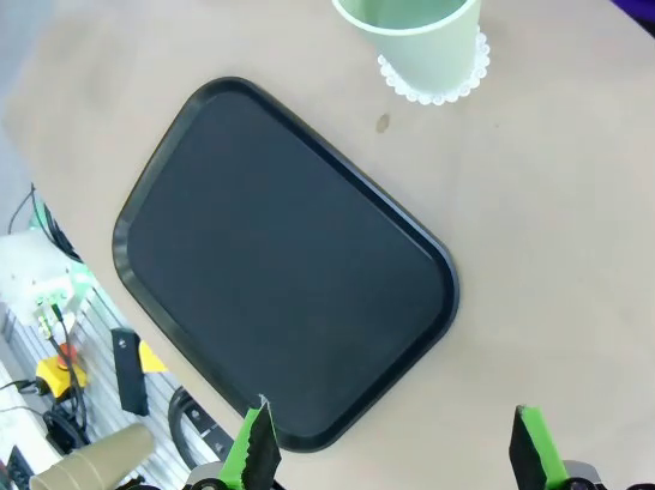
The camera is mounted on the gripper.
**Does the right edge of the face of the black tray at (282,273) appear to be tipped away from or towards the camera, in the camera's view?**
Towards

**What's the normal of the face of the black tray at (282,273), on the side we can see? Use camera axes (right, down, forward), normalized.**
x=-0.34, y=0.06, z=-0.94

